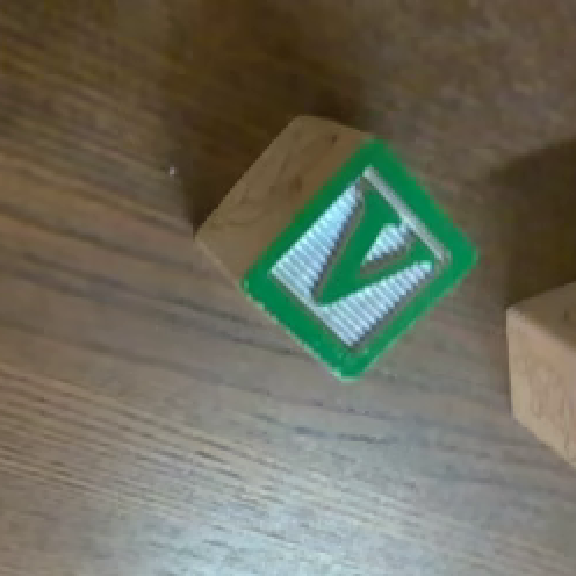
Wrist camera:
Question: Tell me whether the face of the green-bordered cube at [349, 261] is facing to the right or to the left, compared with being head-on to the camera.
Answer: Right.

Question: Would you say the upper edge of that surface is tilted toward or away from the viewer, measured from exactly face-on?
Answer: Toward.

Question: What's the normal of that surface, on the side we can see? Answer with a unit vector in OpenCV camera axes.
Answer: x=0.31, y=0.32, z=-0.90

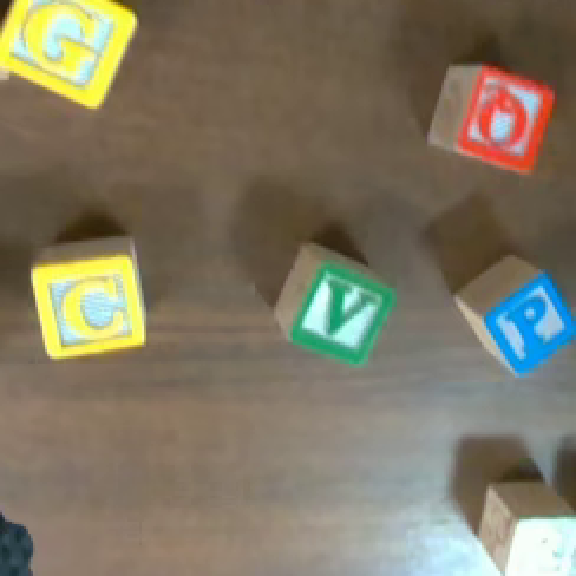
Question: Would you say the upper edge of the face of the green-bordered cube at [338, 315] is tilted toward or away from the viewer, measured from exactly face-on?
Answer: Toward.

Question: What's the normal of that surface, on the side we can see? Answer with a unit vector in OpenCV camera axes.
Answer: x=0.14, y=0.28, z=-0.95

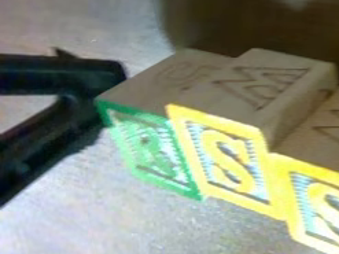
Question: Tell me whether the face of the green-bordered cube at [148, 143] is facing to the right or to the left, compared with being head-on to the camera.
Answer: Left.

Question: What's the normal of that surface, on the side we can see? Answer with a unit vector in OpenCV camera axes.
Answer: x=-0.72, y=0.52, z=-0.45

